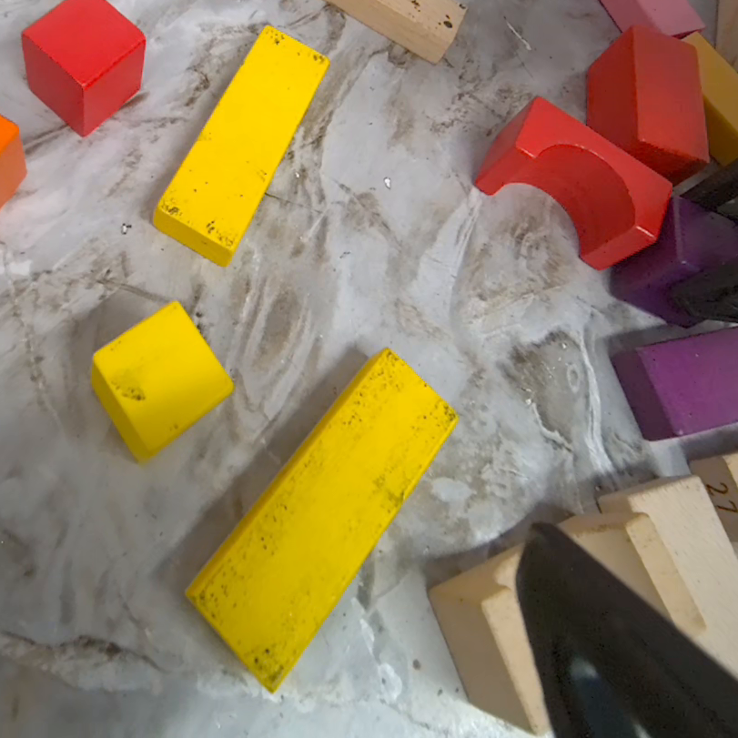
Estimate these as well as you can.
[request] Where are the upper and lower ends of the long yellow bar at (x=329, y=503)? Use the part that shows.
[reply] (x=419, y=374) and (x=229, y=647)
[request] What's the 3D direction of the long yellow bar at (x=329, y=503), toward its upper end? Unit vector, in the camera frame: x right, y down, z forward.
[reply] [0.56, -0.70, 0.44]
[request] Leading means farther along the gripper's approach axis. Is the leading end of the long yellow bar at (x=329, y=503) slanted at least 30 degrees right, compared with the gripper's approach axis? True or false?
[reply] true
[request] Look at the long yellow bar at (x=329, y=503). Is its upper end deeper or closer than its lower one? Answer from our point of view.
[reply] deeper
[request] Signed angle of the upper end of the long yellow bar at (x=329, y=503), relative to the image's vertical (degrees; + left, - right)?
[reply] -35
